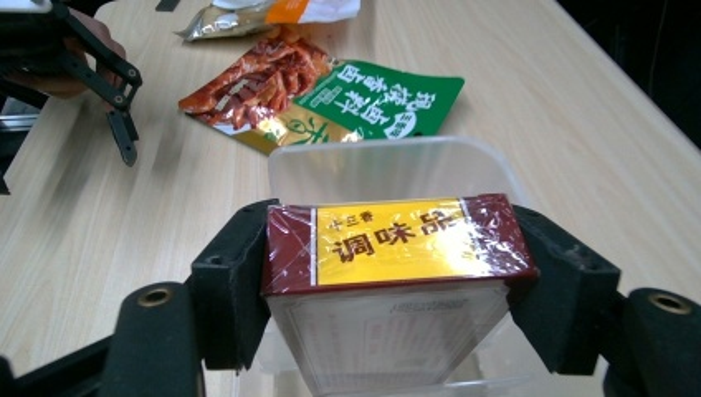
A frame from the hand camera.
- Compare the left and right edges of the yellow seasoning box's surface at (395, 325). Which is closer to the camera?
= the left edge
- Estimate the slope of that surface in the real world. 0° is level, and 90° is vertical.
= 86°
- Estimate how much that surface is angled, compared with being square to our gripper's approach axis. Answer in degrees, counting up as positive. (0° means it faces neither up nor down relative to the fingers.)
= -33
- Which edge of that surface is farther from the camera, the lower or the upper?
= the lower edge
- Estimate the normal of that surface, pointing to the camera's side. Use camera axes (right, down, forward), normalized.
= [0.08, 0.77, -0.63]
